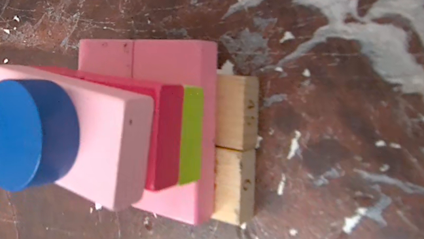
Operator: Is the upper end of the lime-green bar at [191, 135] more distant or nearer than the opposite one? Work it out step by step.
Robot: Ends: upper [193, 86]; lower [189, 185]
Axis, lower to upper (right, down, forward): x=0.06, y=-0.99, z=-0.11
Result: Nearer
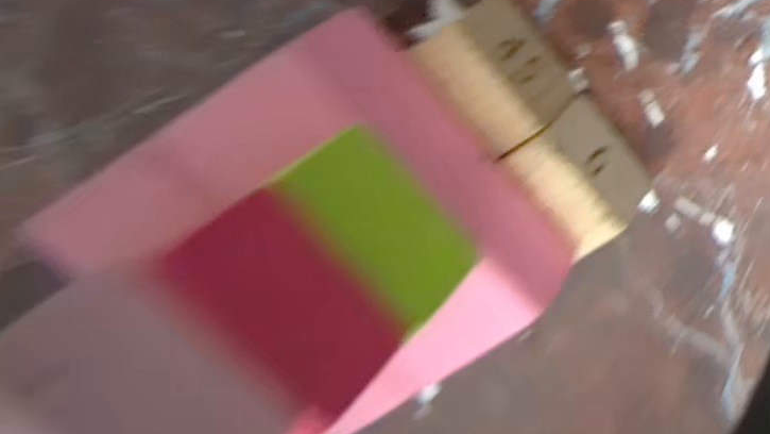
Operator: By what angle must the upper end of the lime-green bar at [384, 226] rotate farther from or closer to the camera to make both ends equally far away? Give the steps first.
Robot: Ends: upper [317, 148]; lower [449, 301]
Axis, lower to upper (right, down, forward): x=-0.62, y=-0.77, z=-0.11
Result: Turn it farther from the camera by 7°
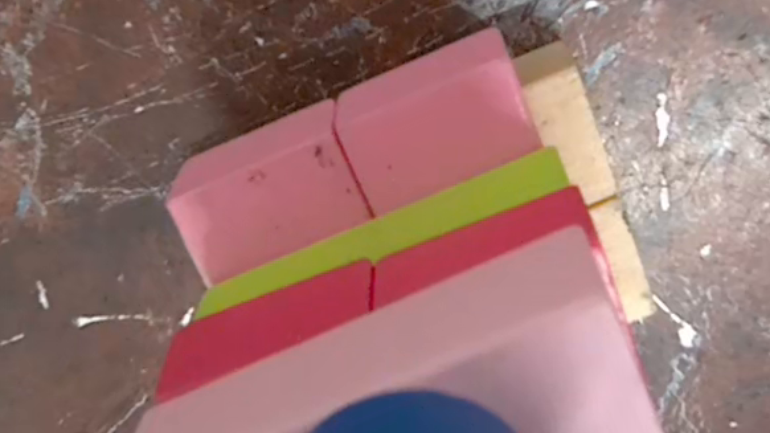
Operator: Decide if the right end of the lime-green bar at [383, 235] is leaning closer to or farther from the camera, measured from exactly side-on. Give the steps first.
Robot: Ends: right [564, 166]; left [195, 307]
Axis, left to right (right, down, forward): x=0.90, y=-0.32, z=-0.28
Result: Closer
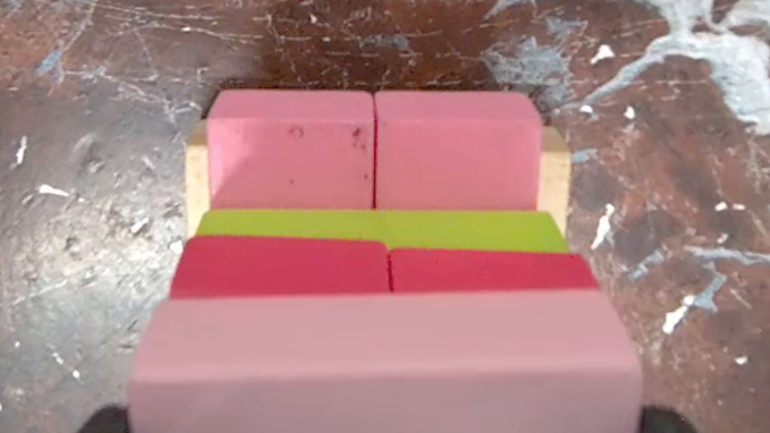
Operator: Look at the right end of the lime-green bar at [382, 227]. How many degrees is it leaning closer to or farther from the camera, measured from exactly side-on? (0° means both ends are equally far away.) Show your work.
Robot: Ends: right [568, 235]; left [197, 219]
Axis, left to right (right, down, forward): x=1.00, y=0.04, z=-0.06
Result: Closer by 4°
